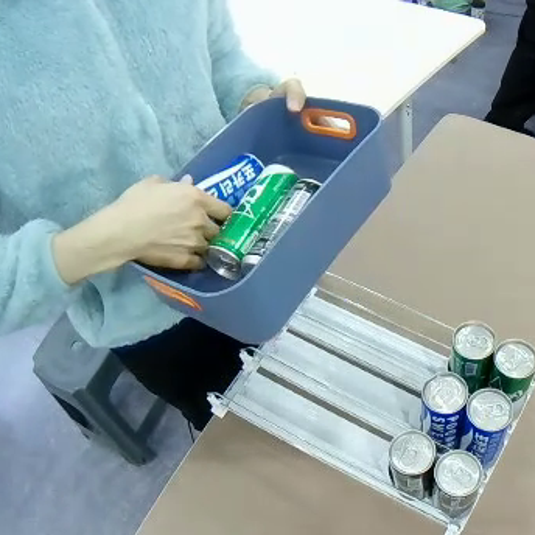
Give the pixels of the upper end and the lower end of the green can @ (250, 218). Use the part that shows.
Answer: (285, 166) and (216, 272)
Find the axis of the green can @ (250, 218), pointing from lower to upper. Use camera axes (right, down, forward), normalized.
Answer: (0.46, -0.79, 0.40)
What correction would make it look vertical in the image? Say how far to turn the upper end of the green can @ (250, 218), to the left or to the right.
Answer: turn it 33° left
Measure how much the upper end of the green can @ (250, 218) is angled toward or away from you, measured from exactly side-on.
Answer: 27° away
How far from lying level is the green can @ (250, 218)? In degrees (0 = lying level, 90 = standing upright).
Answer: 5°
